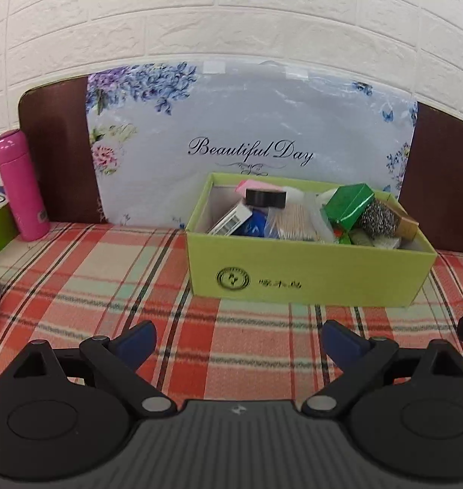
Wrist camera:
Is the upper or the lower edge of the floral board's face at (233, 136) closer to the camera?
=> The upper edge
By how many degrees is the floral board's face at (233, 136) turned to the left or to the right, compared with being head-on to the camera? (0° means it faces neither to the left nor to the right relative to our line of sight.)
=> To the left by 4°
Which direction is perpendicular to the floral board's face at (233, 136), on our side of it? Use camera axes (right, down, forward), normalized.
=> [-0.07, 0.55, -0.83]
